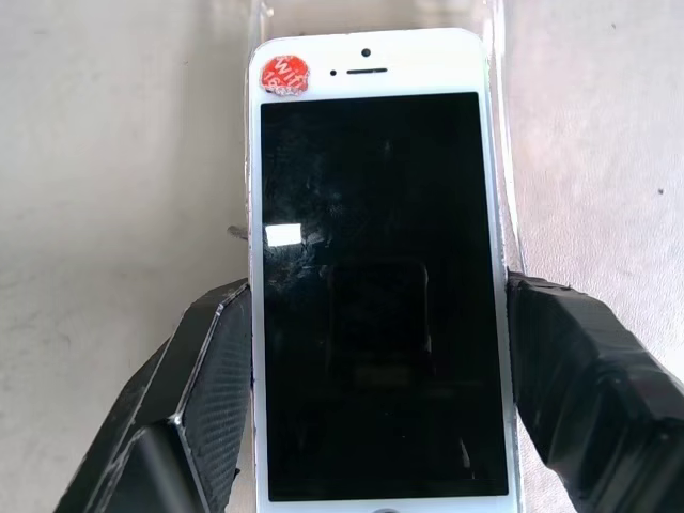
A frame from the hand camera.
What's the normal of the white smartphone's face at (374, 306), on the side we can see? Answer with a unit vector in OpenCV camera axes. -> (-0.04, -0.15, -0.99)
